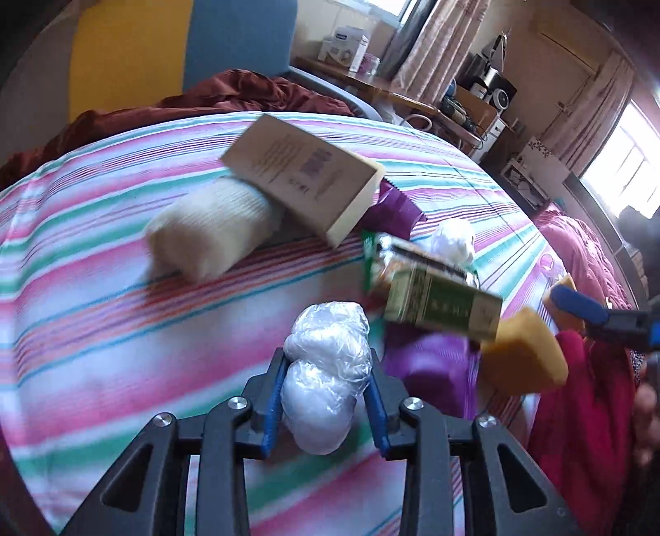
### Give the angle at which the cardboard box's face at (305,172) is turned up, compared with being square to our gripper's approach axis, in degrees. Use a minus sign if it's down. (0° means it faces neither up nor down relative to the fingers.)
19

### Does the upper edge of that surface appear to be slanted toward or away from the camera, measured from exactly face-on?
Away from the camera

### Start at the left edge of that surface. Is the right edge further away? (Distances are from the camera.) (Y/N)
N

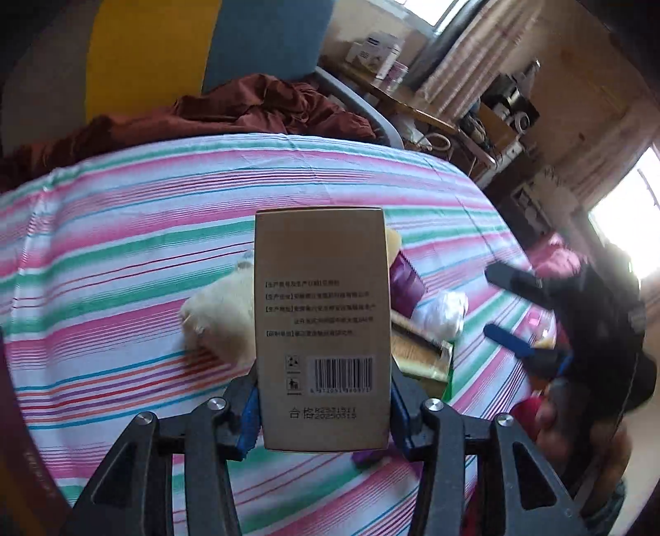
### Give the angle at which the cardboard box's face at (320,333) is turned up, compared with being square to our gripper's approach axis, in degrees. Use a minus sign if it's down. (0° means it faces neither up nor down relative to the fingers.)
22

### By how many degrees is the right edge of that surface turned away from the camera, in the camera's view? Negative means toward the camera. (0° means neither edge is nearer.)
-2

